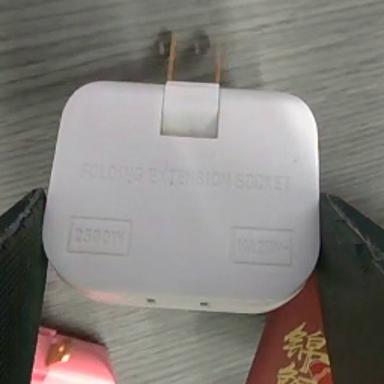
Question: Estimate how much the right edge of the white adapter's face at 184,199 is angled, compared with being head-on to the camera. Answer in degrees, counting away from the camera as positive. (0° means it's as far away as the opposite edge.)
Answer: 1

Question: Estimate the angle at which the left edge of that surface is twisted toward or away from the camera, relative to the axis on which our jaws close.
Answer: 2 deg toward the camera.

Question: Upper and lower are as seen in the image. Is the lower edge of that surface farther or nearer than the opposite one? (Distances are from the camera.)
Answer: Nearer.

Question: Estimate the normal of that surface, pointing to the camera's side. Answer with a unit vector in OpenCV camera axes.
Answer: x=0.03, y=-0.31, z=-0.95

